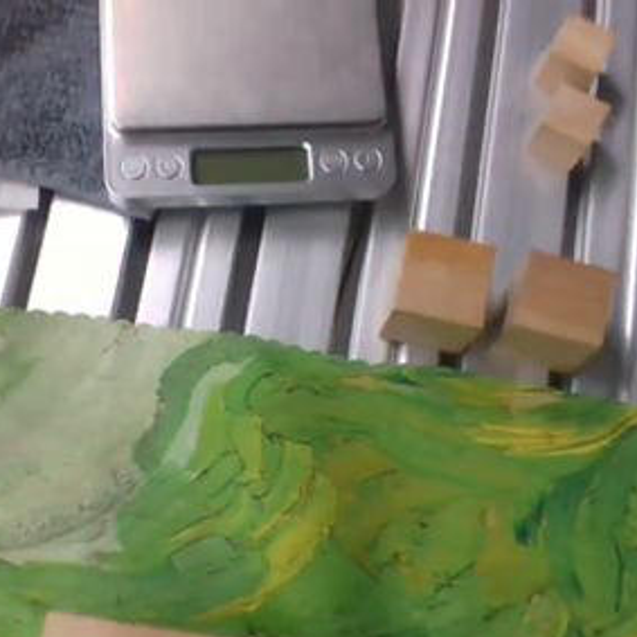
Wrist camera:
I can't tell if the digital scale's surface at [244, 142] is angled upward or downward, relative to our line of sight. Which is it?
Up.
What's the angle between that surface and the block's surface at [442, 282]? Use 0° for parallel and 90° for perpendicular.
8 deg.
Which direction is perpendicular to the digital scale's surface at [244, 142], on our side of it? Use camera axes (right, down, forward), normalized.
[0.14, -0.18, -0.97]
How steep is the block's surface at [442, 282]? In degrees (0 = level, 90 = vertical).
4 deg.
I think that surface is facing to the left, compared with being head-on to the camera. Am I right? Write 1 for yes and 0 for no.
0
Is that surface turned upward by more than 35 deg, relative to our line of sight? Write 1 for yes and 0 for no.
0
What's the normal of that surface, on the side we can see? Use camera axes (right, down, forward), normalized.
[0.08, -0.31, -0.95]
